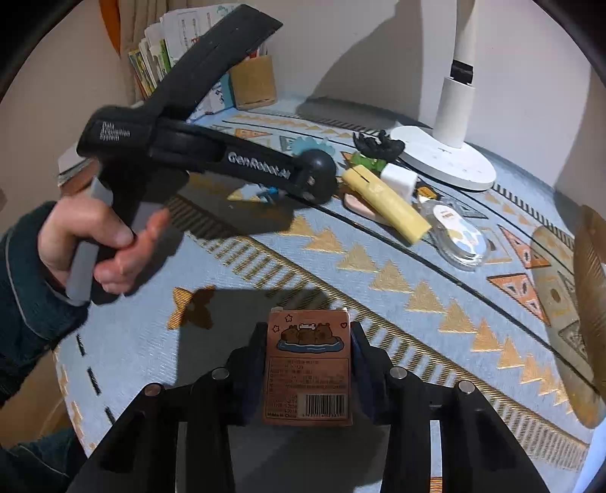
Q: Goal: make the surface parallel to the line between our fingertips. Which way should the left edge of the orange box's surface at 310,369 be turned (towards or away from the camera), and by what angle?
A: turn it towards the camera by 3°
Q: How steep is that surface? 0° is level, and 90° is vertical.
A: 5°
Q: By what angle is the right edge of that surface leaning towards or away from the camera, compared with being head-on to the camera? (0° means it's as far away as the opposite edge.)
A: towards by 2°
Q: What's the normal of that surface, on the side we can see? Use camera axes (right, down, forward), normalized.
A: [-0.06, -0.59, -0.81]
